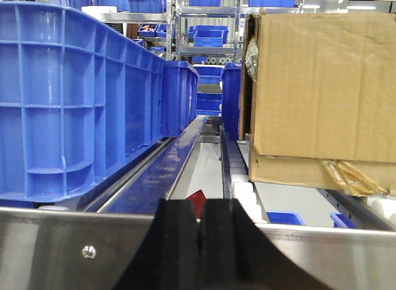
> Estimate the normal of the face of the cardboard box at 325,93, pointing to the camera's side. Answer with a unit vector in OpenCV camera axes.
x=-0.19, y=0.15, z=-0.97
